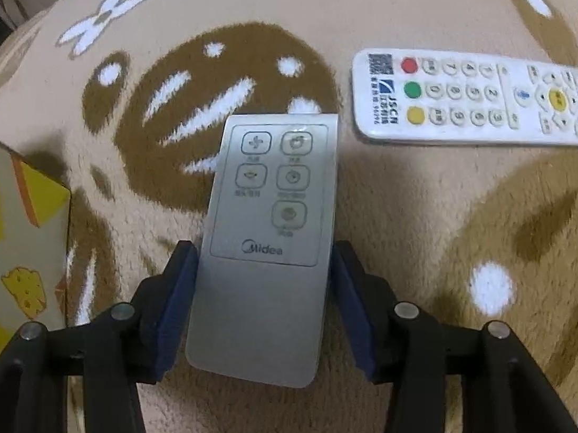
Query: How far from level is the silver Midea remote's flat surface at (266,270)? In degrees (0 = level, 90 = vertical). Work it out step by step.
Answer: Normal (right, down, forward): [-0.16, -0.26, -0.95]
Up: [-0.15, -0.27, -0.95]
Result: 1 deg
